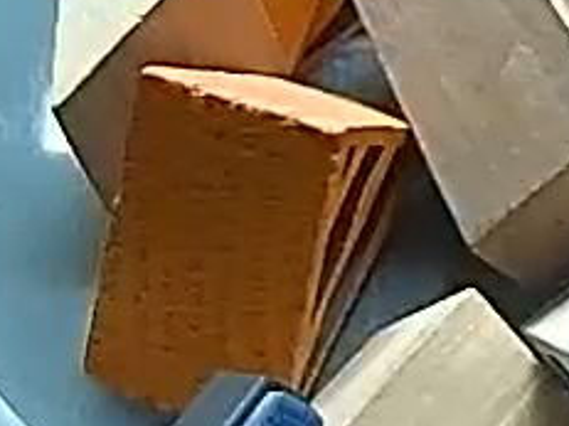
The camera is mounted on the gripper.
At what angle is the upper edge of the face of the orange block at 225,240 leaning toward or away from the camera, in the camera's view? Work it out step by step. Normal (right, down, forward): [-0.37, 0.03, -0.93]
Result: toward the camera by 3°
